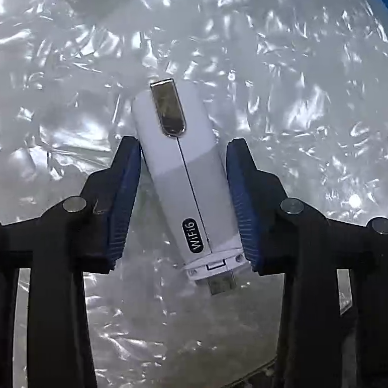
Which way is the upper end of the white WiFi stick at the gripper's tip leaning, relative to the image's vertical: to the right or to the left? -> To the left.
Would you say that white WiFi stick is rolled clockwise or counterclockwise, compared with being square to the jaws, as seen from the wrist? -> Counterclockwise.
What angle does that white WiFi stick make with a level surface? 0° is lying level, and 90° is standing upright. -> 2 deg.
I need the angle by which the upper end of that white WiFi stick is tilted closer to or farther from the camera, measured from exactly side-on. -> 5 deg closer to the camera.
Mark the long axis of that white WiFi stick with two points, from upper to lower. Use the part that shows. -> (157, 81) and (226, 290)
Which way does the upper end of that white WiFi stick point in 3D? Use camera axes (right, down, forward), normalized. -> x=-0.31, y=-0.95, z=-0.11
